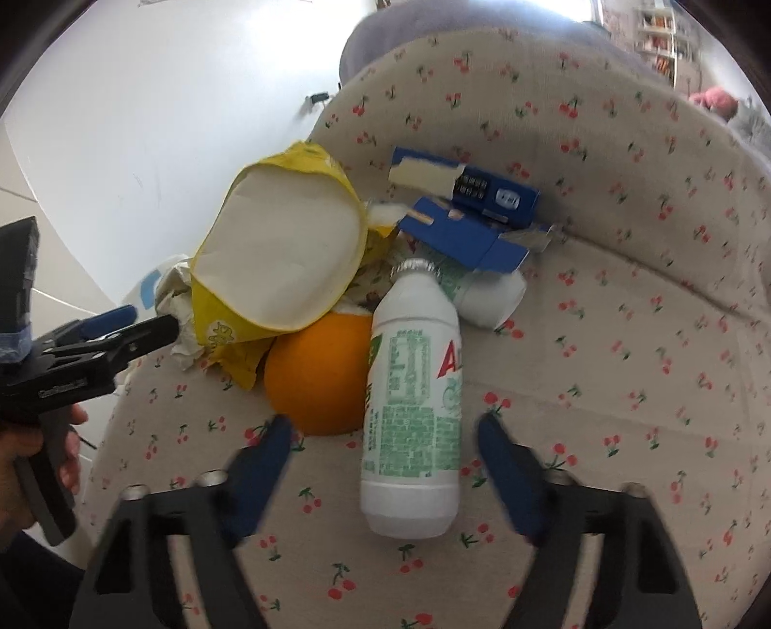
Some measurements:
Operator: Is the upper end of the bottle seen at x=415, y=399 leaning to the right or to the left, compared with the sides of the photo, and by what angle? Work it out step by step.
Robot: Ends: upper x=416, y=258; lower x=410, y=538
Result: to the right by 1 deg
